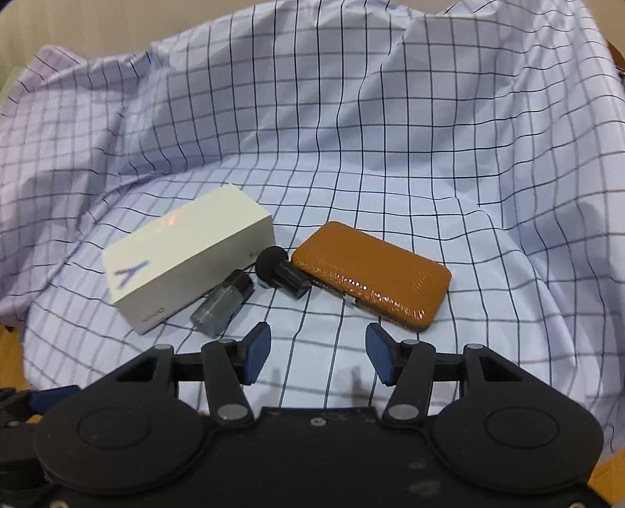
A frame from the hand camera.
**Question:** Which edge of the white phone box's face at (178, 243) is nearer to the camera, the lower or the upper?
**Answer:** lower

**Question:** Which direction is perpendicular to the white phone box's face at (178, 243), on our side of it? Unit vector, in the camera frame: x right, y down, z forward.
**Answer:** [-0.01, -0.71, -0.71]

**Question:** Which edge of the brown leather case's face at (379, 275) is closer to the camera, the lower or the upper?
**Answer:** lower

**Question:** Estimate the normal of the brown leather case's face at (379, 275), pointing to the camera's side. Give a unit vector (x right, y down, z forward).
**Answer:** [-0.08, -0.68, -0.73]

